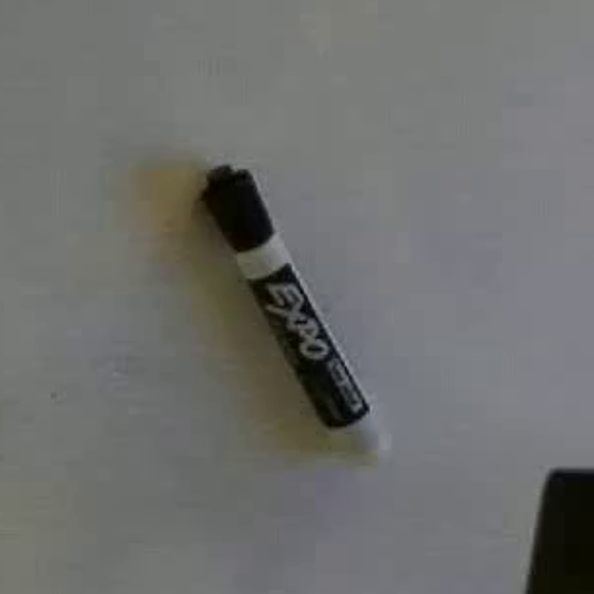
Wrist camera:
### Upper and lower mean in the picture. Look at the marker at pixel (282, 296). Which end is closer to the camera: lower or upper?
The upper end.

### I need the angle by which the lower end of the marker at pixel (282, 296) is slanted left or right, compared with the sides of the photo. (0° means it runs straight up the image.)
28 deg right.

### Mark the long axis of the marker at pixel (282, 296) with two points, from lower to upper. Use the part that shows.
(352, 428) and (214, 167)

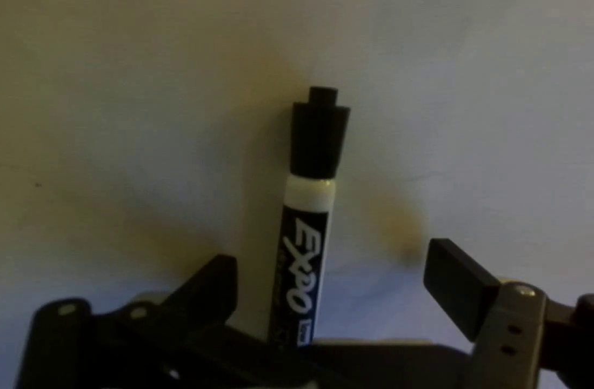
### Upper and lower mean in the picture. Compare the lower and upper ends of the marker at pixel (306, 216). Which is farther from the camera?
The lower end.

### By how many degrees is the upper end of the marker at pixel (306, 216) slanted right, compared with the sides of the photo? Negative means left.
8

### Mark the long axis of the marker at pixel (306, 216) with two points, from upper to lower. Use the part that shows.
(323, 87) and (288, 349)

